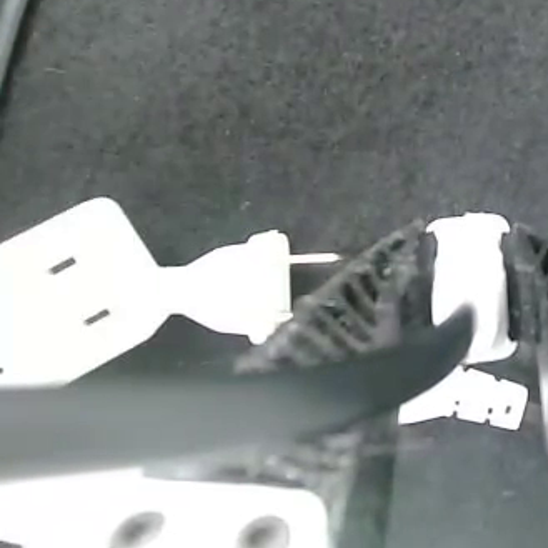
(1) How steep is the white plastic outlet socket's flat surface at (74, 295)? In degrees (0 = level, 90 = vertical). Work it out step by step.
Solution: Normal (right, down, forward): (0.09, 0.00, -1.00)
Up: (-0.30, -0.01, -0.95)
Result: 23 deg
